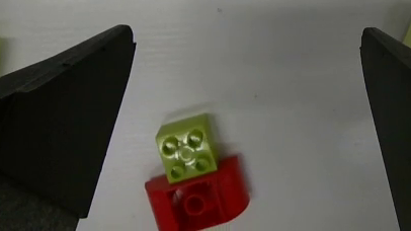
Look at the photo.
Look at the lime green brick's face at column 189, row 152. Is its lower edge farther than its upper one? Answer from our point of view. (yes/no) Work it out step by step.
Normal (right, down, forward): (-0.13, 0.23, -0.96)
Result: Yes
